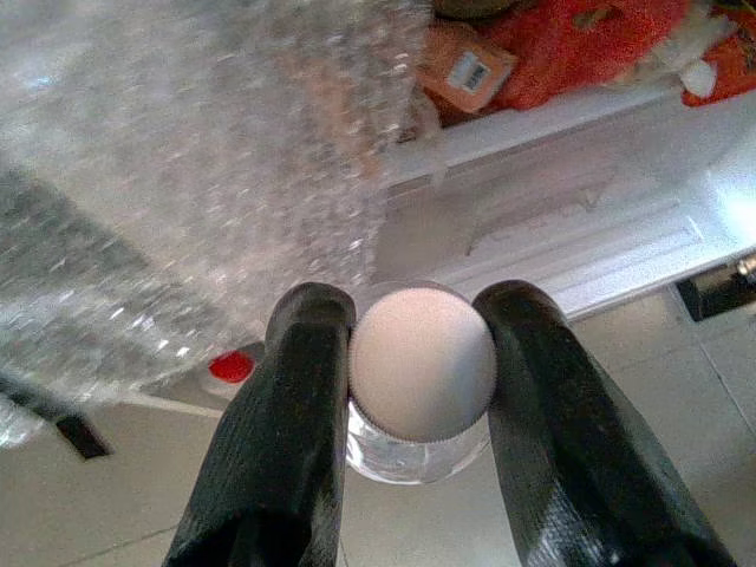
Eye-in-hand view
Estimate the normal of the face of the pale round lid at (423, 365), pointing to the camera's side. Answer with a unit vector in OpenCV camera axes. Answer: (0.01, -0.31, -0.95)
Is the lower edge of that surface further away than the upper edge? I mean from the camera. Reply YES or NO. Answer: NO
